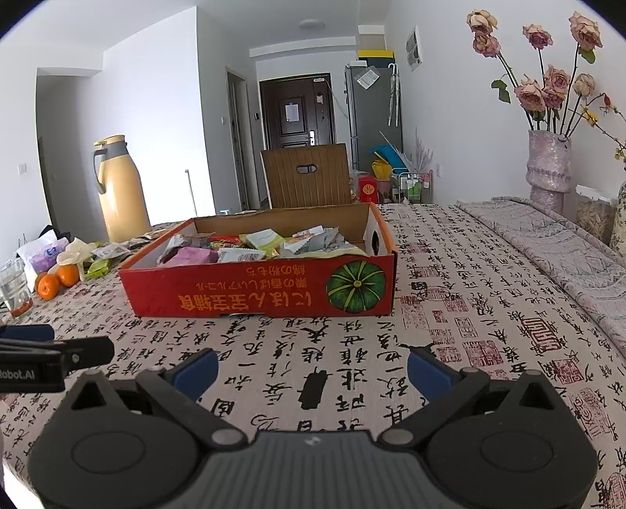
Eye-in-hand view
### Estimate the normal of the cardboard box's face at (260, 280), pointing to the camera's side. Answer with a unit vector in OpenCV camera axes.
x=-0.08, y=0.44, z=-0.90

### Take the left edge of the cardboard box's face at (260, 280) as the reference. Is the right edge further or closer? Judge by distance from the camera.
closer

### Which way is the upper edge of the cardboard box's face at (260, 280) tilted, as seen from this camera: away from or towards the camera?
towards

